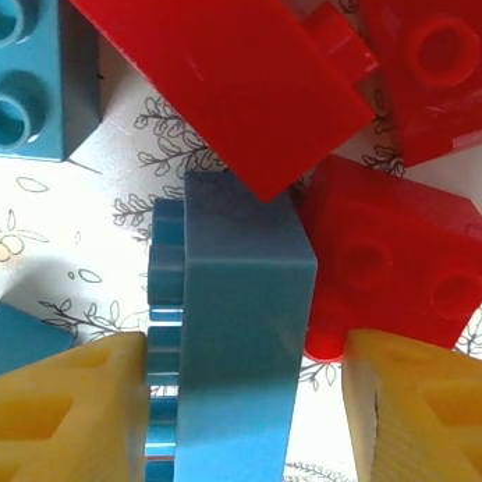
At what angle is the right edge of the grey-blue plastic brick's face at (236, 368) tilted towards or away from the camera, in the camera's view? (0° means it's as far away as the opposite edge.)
away by 8 degrees
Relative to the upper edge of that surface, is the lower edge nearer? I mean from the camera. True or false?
false
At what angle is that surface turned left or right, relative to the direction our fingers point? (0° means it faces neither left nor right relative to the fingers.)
right by 6 degrees
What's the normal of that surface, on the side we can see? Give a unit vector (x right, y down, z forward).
x=0.10, y=0.51, z=-0.85
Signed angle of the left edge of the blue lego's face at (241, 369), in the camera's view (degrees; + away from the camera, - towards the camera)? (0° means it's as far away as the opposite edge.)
-8
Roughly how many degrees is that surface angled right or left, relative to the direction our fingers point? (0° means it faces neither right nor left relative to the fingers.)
right by 6 degrees
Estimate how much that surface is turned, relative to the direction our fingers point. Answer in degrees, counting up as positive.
4
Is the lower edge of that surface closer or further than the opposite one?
further
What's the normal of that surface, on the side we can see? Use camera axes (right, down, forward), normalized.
x=0.10, y=0.51, z=-0.85
